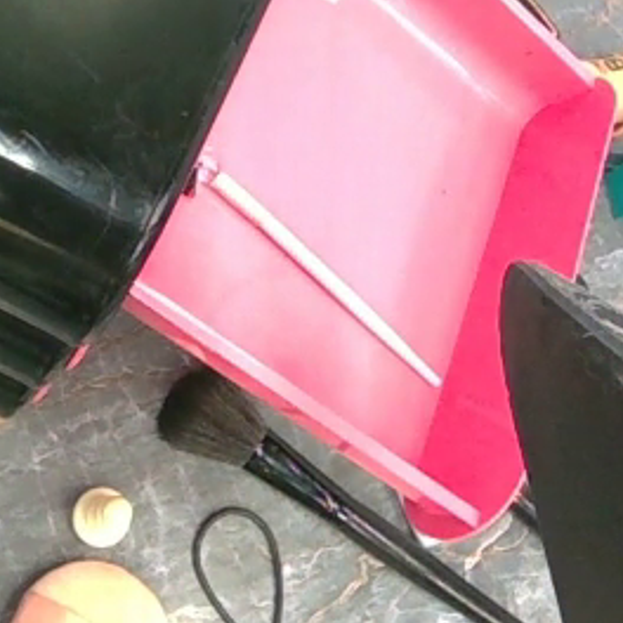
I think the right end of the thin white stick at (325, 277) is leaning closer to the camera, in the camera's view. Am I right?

No.

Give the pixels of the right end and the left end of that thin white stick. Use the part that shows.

(441, 384) and (215, 173)

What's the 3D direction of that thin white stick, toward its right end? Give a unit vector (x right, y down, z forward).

(0.66, 0.60, 0.46)

